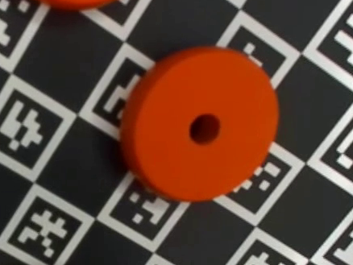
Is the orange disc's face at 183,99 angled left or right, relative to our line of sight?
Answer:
right
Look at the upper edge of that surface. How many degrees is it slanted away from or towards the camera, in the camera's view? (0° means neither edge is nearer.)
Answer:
6° towards
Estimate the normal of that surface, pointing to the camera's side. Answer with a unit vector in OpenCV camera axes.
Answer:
(0.38, 0.14, -0.91)
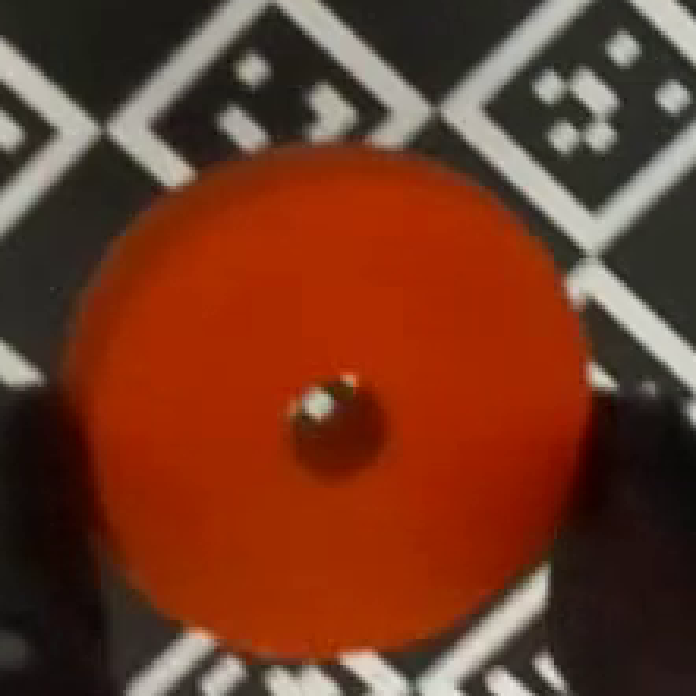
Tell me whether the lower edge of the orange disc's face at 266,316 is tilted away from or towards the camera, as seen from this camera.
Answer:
away
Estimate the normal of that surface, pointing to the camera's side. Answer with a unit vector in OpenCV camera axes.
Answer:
(0.18, 0.29, -0.94)
